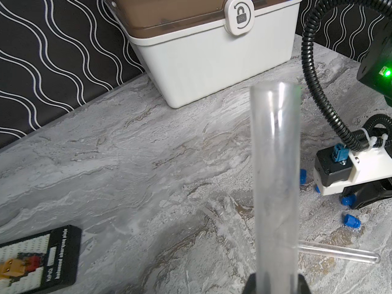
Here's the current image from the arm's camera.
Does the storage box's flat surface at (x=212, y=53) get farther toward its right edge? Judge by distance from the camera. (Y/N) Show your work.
Normal (right, down, forward): x=0.44, y=0.70, z=-0.56
Result: Y
